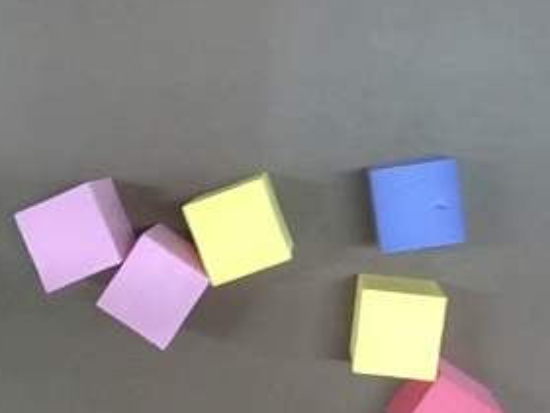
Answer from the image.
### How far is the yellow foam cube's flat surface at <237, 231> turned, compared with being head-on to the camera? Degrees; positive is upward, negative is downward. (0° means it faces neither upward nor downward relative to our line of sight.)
-8

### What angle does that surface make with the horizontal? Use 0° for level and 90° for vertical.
1 degree

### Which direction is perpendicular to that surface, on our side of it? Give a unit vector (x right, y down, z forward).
[-0.07, 0.10, -0.99]

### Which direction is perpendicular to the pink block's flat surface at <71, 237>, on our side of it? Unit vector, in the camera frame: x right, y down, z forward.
[-0.05, 0.11, -0.99]

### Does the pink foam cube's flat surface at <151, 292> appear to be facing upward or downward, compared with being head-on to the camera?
down

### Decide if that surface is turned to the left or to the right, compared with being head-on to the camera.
left

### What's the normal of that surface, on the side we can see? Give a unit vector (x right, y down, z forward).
[-0.08, 0.11, -0.99]

